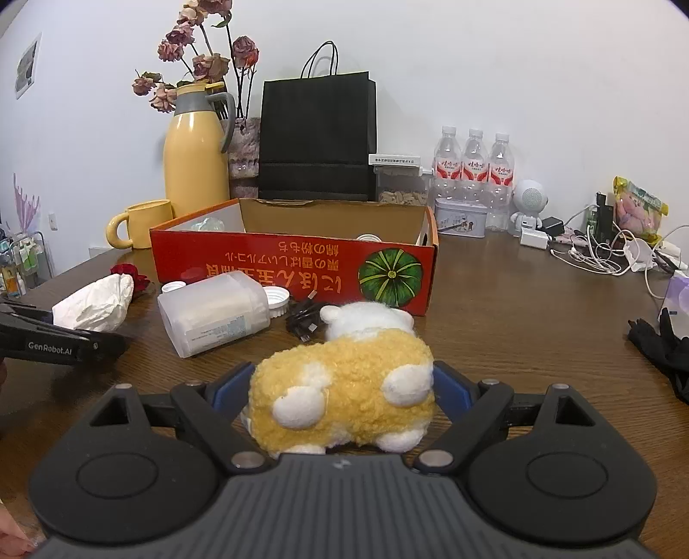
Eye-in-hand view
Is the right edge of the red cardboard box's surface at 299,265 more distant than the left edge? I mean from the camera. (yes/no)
No.
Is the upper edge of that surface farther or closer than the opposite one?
Closer.
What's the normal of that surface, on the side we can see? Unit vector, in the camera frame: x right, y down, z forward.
x=-0.21, y=0.41, z=-0.89
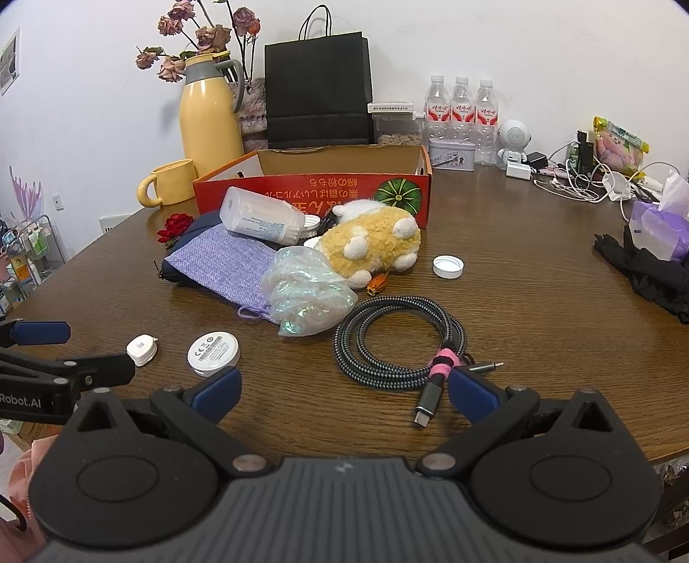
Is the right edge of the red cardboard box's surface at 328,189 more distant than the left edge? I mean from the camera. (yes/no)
No.
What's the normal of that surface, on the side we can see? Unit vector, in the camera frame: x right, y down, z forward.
x=-0.18, y=0.57, z=-0.80
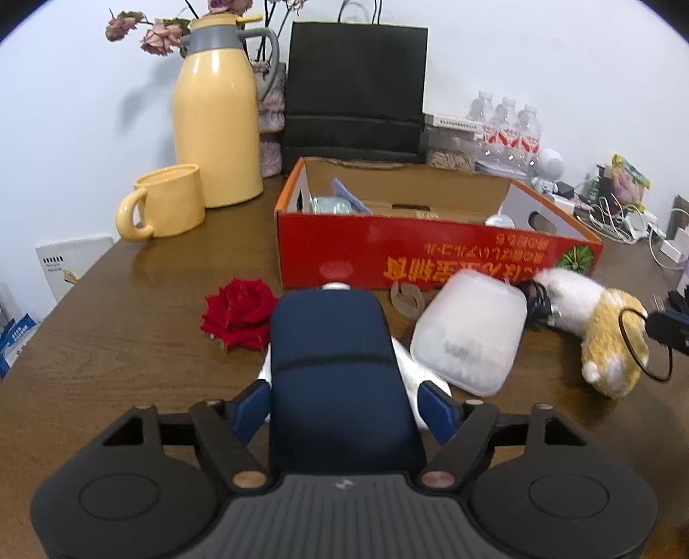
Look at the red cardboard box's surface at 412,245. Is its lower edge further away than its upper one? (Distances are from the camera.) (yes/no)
Yes.
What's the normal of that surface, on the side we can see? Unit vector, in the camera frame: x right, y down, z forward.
x=0.04, y=0.57, z=-0.82
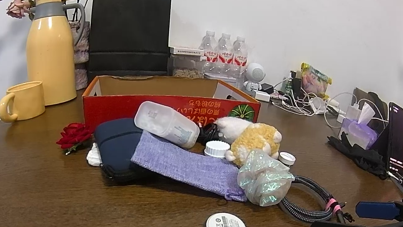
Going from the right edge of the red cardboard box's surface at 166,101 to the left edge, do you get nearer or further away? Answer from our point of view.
Nearer.
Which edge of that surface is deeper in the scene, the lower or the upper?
Lower.
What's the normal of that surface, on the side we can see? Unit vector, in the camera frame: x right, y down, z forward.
x=0.29, y=0.35, z=-0.89
